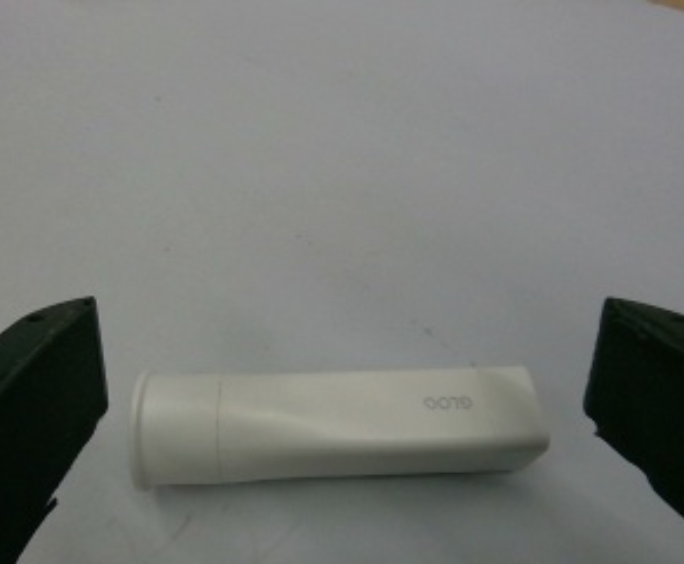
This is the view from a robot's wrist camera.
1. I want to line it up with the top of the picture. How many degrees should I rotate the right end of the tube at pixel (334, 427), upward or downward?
Turn it downward by 2°.
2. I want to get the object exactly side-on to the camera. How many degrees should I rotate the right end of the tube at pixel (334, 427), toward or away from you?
Turn it toward me by 4°.
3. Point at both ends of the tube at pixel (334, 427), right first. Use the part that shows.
(546, 418) and (131, 435)
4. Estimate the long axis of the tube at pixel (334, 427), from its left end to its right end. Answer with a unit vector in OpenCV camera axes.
x=0.99, y=-0.04, z=0.10
